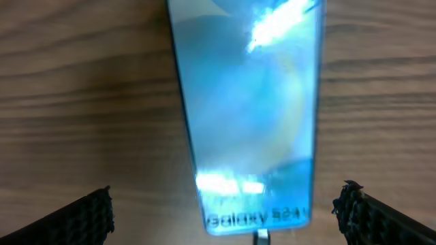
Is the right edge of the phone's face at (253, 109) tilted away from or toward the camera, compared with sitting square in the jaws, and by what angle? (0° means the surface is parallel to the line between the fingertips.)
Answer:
1° away.
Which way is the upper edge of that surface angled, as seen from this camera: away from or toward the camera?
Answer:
Toward.
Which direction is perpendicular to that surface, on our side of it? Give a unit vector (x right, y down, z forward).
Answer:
(0.02, 0.36, -0.93)
